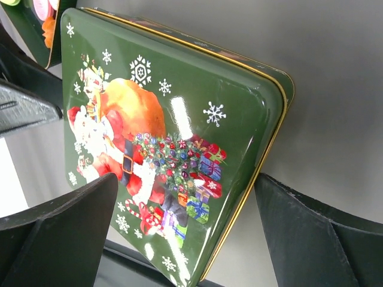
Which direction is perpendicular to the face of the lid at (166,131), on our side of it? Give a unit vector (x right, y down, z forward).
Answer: x=-0.58, y=0.27, z=-0.77
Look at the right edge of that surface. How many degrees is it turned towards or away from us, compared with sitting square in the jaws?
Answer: 36 deg towards
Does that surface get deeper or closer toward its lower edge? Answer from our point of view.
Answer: Deeper
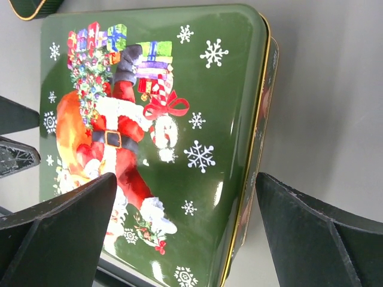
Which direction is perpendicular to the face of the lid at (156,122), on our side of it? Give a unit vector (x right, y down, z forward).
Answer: x=-0.47, y=0.12, z=-0.88
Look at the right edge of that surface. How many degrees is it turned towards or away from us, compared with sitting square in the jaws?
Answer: 29 deg towards
